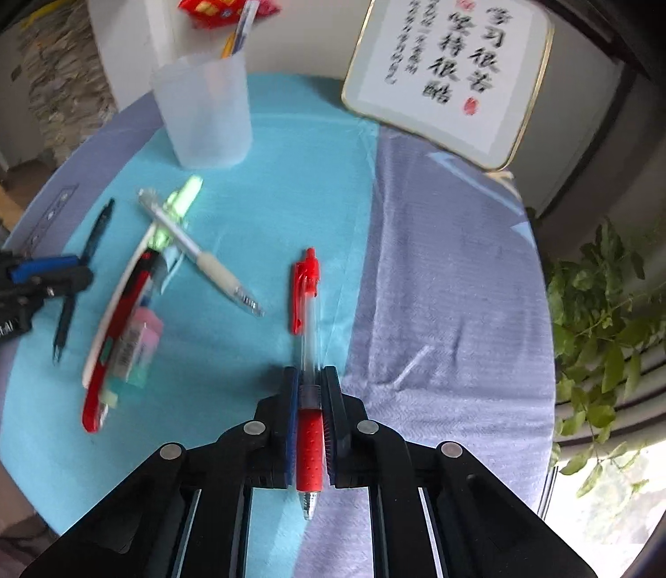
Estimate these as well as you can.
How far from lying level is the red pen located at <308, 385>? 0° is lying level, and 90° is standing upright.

8 degrees

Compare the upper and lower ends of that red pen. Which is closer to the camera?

The lower end

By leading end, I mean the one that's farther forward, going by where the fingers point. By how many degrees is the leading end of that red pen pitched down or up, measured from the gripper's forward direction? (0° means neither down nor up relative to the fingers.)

Up by 42 degrees

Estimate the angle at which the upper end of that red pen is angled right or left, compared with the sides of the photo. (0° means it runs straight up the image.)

Left by 2 degrees

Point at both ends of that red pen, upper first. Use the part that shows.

<303, 248> and <314, 519>

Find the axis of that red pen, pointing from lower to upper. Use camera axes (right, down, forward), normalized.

x=-0.09, y=-0.80, z=0.59

